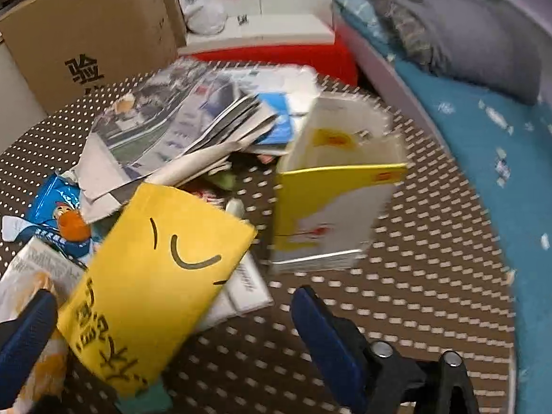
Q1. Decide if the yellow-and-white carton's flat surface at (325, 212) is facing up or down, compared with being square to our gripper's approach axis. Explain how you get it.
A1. Normal (right, down, forward): (0.13, 0.80, -0.59)
Fingers: (-0.33, -0.25, 0.91)
Result: Down

